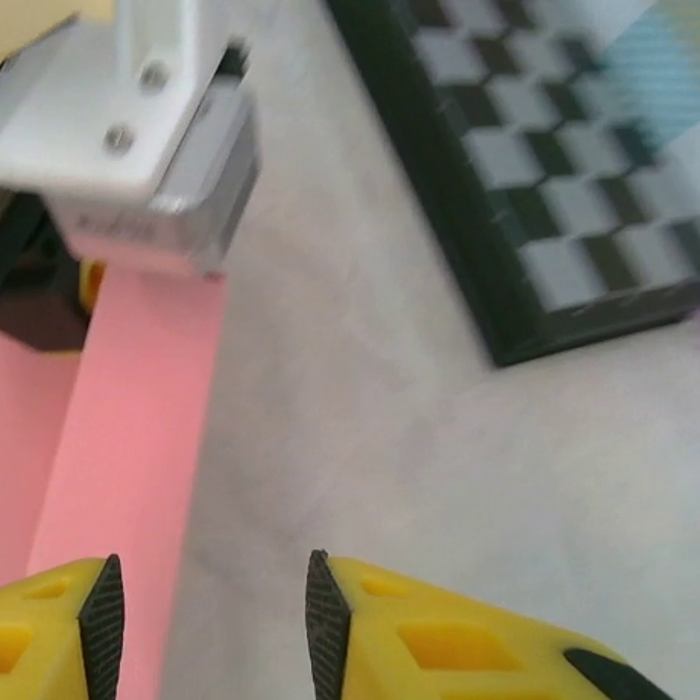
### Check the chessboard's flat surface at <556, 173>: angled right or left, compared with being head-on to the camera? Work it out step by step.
Normal (right, down, forward): [0.46, -0.38, -0.80]
Result: right

